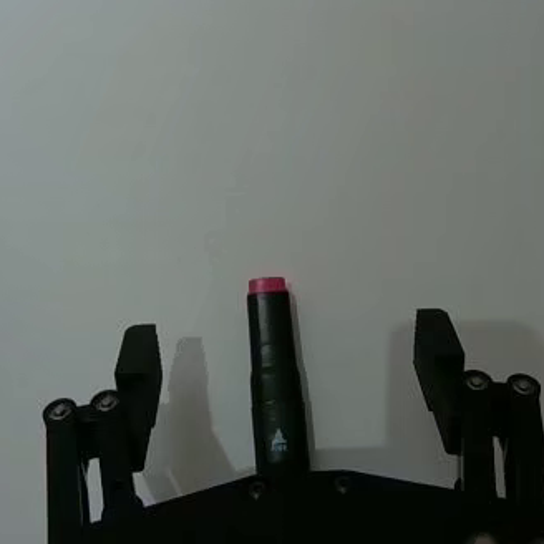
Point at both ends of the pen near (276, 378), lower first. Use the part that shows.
(284, 488) and (268, 278)
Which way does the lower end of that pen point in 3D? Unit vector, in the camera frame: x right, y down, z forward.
x=0.07, y=0.95, z=-0.32
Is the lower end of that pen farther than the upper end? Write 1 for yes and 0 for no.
0
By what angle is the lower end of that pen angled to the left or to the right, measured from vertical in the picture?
right by 4 degrees
